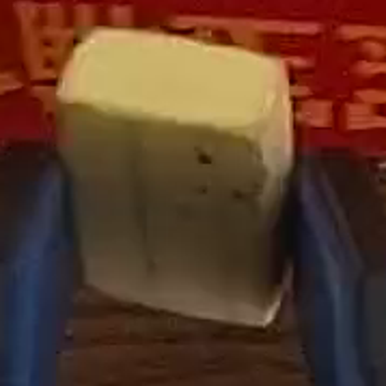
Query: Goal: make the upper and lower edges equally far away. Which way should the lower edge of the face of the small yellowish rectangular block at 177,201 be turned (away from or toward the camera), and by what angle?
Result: turn it toward the camera by 38 degrees
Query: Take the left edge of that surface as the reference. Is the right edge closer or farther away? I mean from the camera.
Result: closer
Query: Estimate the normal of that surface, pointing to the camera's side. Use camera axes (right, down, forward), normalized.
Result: [-0.32, 0.58, -0.75]
